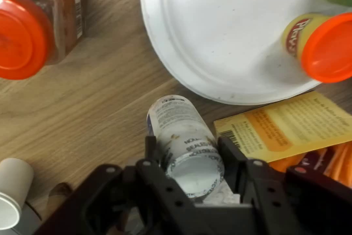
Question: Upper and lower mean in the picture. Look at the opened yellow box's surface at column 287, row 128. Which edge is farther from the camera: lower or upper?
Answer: Upper.

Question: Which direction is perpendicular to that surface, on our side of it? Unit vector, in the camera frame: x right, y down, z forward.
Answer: x=-0.29, y=-0.78, z=-0.56

